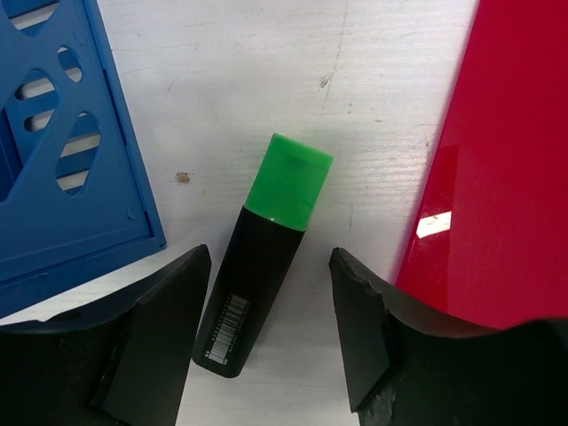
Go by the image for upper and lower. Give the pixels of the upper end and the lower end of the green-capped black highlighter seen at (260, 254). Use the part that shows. (308, 146) and (209, 370)
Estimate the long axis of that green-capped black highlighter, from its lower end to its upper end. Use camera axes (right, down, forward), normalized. x=0.40, y=-0.90, z=-0.16
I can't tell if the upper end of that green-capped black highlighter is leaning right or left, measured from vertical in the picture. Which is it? right
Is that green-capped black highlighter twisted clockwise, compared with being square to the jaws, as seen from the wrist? yes
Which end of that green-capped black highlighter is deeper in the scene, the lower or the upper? the lower end
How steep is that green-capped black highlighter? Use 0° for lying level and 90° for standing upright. 3°
